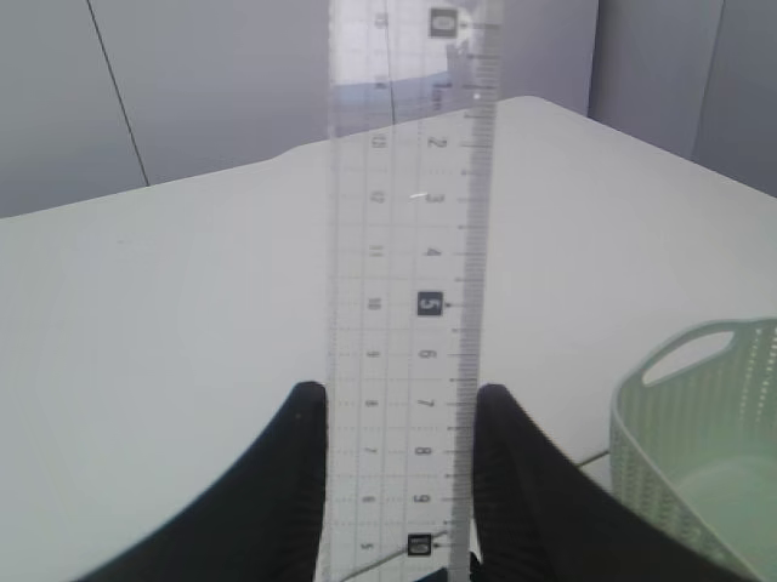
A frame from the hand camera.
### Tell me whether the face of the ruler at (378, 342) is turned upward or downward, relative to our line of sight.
down

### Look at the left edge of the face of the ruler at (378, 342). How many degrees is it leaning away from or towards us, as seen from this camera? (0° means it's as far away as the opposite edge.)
towards by 2°

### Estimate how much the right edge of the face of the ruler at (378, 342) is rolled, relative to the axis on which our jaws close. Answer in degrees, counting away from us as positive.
3

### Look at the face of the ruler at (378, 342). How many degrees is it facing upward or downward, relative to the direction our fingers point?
up by 11°

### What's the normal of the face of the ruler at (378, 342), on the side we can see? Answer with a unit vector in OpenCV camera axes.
(0.04, 0.21, -0.98)

